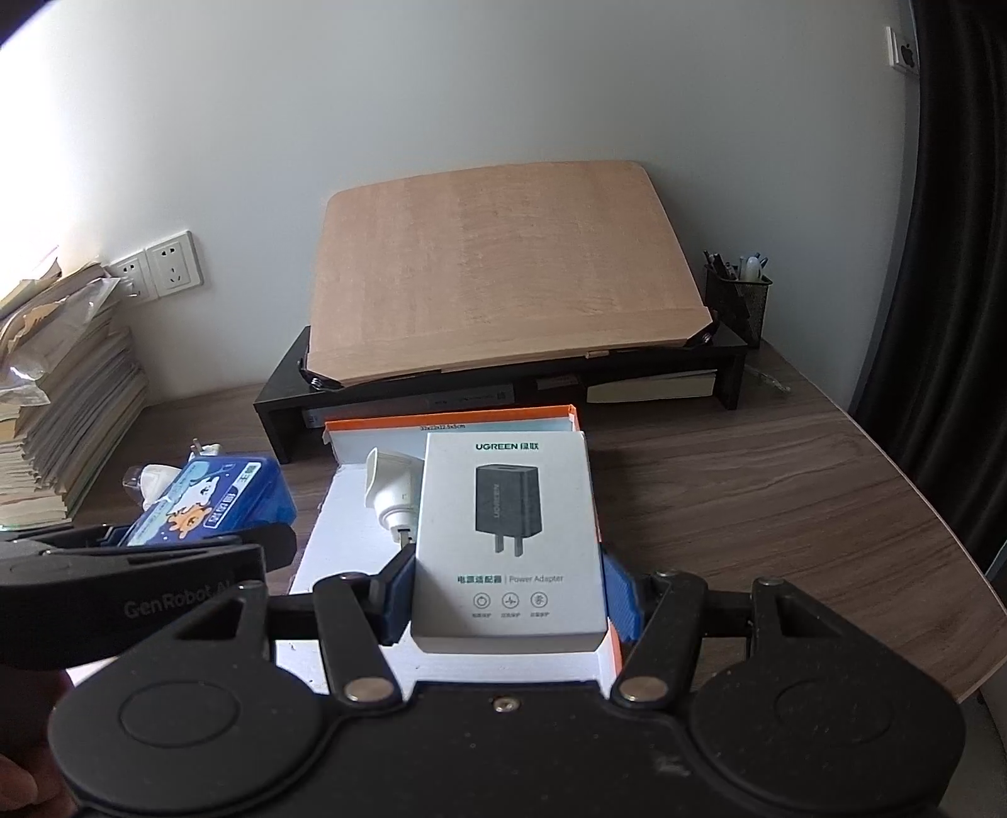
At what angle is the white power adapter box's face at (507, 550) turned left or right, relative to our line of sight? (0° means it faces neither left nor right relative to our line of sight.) 0 degrees
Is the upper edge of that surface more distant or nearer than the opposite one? More distant
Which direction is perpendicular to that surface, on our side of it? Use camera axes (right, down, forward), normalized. x=-0.01, y=-0.67, z=-0.74
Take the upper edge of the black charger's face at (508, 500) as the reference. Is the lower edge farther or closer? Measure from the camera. Closer
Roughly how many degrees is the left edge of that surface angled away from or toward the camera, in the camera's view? 0 degrees
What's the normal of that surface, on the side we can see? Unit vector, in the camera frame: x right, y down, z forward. x=0.00, y=-0.67, z=-0.74
